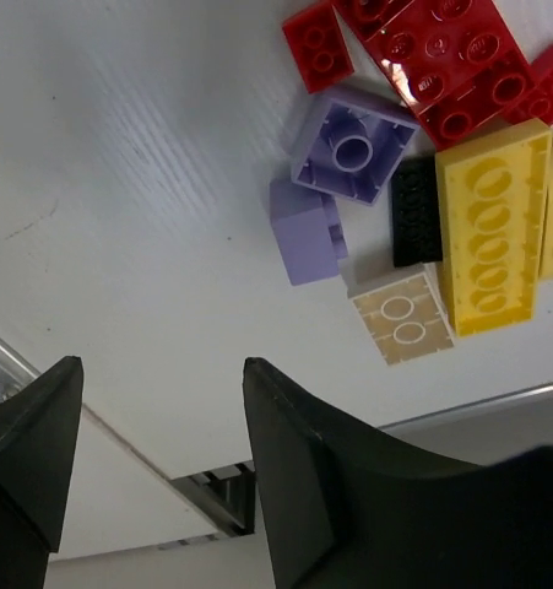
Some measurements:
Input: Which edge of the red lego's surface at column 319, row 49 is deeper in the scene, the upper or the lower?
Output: Lower
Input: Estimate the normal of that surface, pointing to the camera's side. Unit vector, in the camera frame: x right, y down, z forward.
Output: [-0.03, 0.61, -0.79]
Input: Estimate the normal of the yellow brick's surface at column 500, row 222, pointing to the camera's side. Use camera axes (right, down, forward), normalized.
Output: [0.10, 0.70, -0.70]
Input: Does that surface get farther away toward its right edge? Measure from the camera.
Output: Yep
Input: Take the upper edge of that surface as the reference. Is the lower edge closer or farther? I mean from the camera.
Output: Farther
